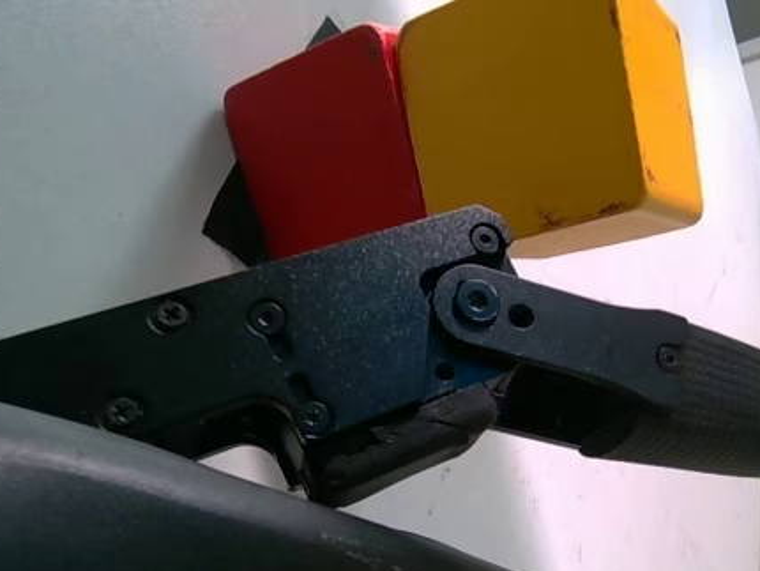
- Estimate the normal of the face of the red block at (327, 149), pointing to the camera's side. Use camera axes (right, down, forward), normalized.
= (-0.57, 0.17, -0.80)
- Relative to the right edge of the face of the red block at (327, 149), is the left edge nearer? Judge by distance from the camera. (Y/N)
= N
